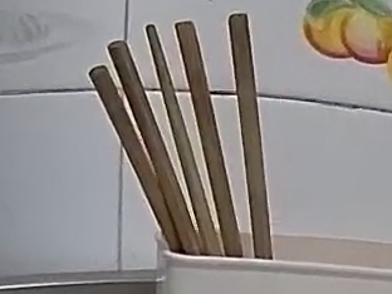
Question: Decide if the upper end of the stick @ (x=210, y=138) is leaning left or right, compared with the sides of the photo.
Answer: Left.

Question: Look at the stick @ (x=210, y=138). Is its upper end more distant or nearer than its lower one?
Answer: Nearer.

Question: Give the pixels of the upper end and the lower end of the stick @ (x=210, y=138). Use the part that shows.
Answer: (x=184, y=21) and (x=234, y=257)

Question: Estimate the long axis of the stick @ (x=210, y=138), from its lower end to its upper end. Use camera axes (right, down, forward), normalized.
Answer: x=-0.19, y=-0.95, z=-0.23

